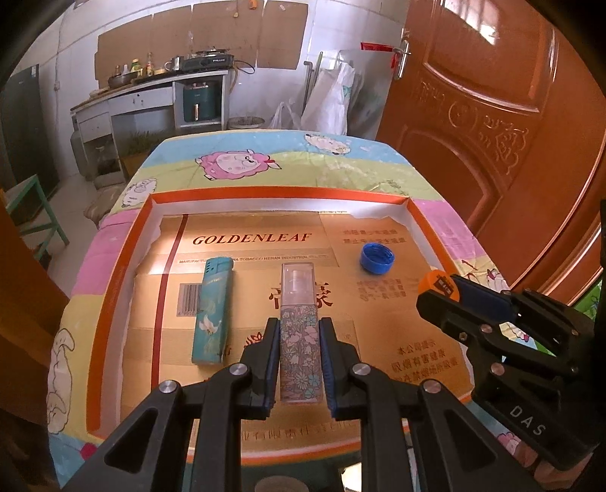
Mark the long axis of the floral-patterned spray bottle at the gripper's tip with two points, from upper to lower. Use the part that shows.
(x=296, y=262) and (x=302, y=404)
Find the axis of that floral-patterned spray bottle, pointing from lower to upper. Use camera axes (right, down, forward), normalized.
[-0.04, -0.79, 0.62]
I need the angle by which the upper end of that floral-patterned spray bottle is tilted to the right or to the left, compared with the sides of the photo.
2° to the left
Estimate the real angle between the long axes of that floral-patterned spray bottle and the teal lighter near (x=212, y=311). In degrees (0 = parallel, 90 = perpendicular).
2°
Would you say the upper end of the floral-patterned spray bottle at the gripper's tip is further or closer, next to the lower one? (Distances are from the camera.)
further
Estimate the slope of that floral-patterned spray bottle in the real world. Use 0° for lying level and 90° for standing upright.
7°
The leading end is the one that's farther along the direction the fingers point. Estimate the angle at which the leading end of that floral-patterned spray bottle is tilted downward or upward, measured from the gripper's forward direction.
41° upward
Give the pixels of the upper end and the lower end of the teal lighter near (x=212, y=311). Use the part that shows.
(x=220, y=255) and (x=208, y=366)
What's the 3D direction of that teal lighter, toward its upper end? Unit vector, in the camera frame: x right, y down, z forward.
[-0.07, -0.78, 0.63]
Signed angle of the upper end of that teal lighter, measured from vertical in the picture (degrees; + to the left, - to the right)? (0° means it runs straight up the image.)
-6
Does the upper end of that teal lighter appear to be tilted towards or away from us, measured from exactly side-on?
away from us
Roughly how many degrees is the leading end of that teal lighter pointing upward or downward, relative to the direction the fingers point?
40° upward
